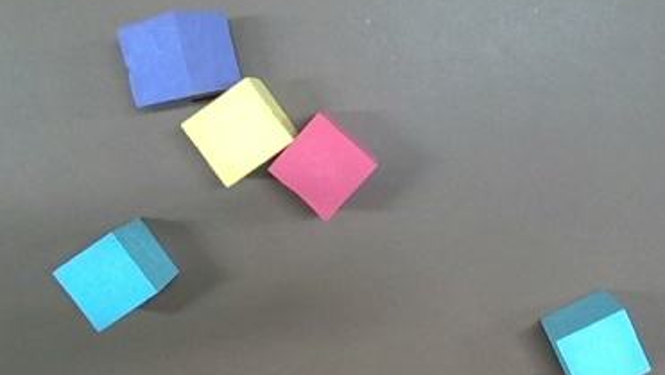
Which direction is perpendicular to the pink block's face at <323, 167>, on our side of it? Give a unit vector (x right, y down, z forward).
(-0.09, 0.13, -0.99)
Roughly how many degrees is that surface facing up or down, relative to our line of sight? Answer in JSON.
{"direction": "down", "degrees": 6}
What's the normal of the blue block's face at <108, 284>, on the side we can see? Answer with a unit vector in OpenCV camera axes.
(-0.08, 0.11, -0.99)
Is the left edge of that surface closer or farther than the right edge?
farther
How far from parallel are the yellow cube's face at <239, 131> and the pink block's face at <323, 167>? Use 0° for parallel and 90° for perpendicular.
2°
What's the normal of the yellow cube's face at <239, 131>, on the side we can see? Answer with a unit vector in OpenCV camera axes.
(-0.05, 0.15, -0.99)
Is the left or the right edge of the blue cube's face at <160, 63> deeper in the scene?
the left edge
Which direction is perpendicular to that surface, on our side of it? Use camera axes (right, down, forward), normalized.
(-0.31, 0.20, -0.93)
